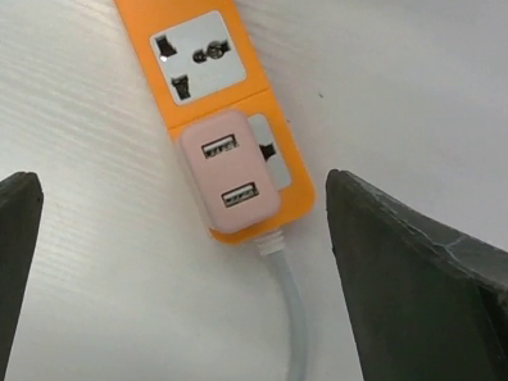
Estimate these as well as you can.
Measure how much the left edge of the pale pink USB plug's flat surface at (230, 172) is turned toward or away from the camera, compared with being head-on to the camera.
7 degrees toward the camera

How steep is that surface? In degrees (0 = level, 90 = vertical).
2 degrees

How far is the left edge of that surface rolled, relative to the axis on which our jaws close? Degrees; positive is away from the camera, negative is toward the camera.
-2

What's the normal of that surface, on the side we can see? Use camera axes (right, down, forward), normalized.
x=0.16, y=0.01, z=-0.99

